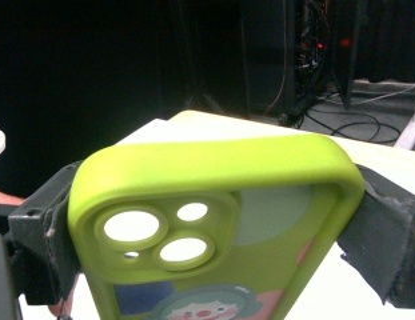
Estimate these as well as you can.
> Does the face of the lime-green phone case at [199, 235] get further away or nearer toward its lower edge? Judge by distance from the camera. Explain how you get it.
Normal (right, down, forward): (0.22, 0.57, -0.79)
Result: further away
